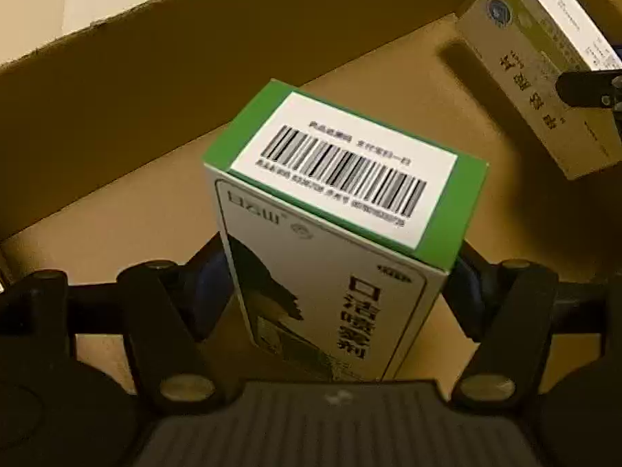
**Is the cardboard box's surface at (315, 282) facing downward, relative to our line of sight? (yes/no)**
yes

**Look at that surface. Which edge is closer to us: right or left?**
the right edge

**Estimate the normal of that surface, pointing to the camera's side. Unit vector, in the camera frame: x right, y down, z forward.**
(-0.46, 0.75, -0.47)

